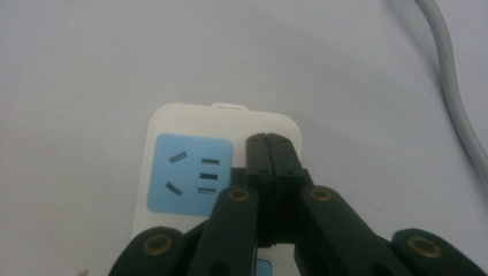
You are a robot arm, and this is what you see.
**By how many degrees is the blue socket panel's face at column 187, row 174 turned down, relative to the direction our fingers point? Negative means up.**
-27

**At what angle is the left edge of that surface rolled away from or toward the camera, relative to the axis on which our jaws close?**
toward the camera by 3 deg

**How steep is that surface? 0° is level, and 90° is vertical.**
1 deg

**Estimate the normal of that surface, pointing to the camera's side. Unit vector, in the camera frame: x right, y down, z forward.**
[0.05, -0.16, -0.99]

